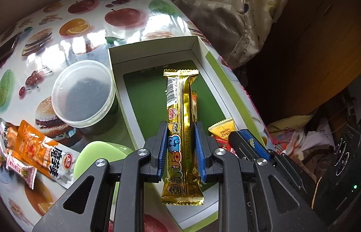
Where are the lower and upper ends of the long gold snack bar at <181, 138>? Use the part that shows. <182, 206> and <179, 68>
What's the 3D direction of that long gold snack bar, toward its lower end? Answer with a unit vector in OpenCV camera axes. (0.02, 0.98, -0.20)
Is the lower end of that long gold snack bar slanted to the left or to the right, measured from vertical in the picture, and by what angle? Right by 1°
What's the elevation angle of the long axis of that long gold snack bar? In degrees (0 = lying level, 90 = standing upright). 7°
